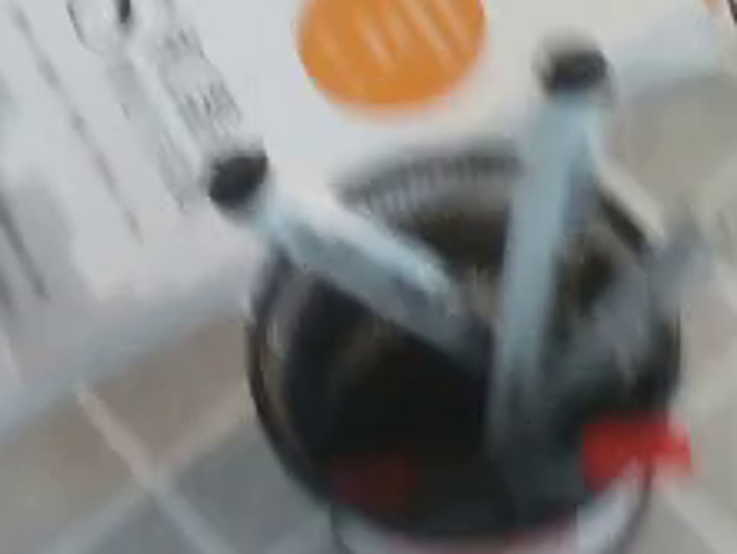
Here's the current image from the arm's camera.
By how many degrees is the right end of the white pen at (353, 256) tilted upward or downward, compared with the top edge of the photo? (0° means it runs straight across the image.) downward by 32°
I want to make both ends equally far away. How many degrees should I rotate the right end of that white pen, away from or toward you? turn it toward me by 42°
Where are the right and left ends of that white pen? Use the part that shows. (495, 344) and (212, 169)
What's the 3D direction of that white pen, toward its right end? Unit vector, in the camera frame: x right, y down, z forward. (0.63, 0.39, 0.67)
